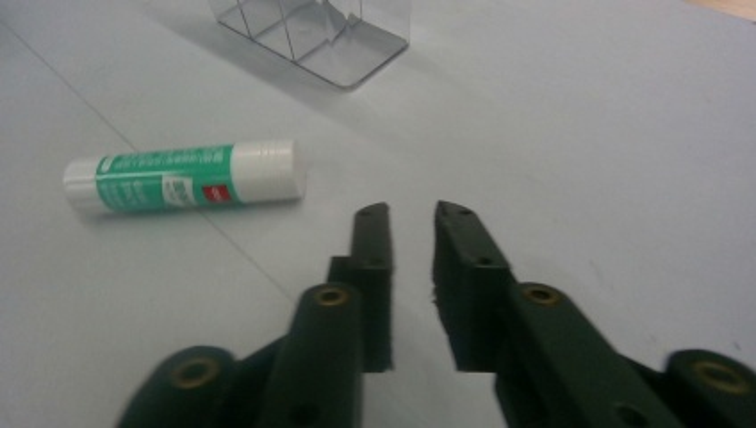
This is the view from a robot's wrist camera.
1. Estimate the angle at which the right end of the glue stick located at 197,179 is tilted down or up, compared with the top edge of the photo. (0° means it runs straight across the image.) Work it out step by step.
Ends: right 305,171; left 63,190
Result: up by 5 deg
